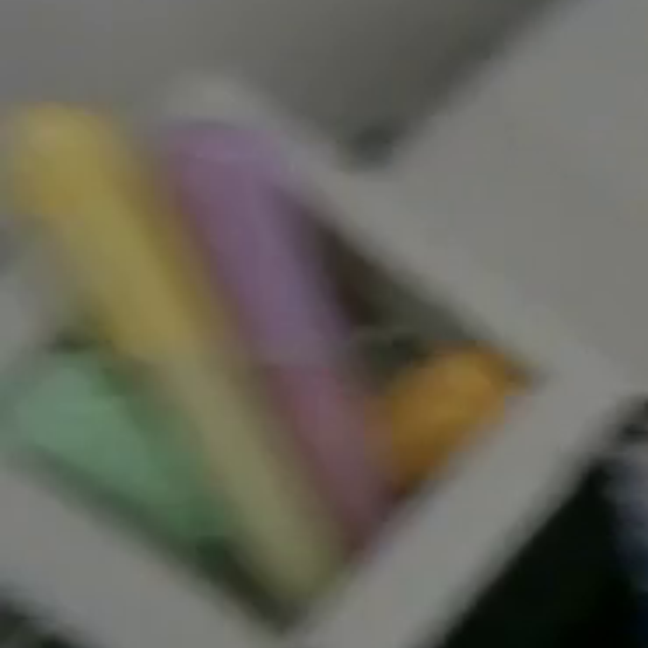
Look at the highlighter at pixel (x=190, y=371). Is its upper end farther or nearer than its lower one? Nearer.
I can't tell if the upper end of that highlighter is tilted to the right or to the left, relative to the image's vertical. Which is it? To the left.
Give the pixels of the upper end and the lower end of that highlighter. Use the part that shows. (x=42, y=109) and (x=317, y=597)
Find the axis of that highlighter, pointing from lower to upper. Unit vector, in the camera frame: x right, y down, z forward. x=-0.34, y=-0.88, z=-0.34
